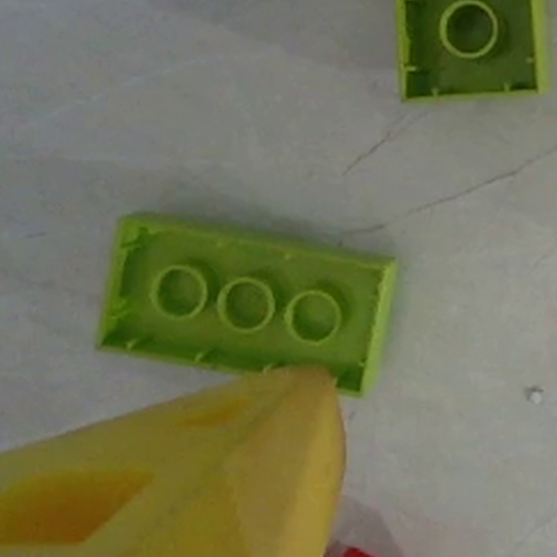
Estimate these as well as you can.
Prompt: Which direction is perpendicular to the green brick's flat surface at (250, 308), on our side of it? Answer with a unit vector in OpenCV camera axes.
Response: x=-0.37, y=0.17, z=-0.91

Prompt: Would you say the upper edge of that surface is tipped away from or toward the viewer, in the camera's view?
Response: toward

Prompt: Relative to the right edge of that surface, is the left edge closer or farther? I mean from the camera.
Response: farther

